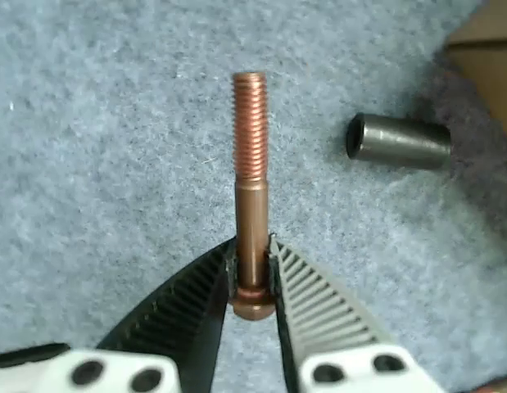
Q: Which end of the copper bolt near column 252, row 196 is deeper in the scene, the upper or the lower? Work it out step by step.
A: Ends: upper column 249, row 72; lower column 254, row 319
Axis, lower to upper (right, down, forward): (-0.01, -0.89, -0.46)
Result: the lower end
